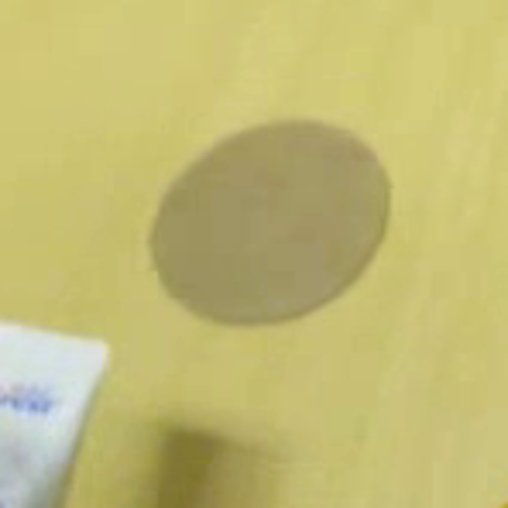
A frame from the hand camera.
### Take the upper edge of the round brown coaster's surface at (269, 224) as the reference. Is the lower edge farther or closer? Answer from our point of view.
closer

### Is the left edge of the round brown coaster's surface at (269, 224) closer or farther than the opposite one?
farther

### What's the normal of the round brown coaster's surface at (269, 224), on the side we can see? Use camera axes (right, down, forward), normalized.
(-0.43, -0.47, -0.77)

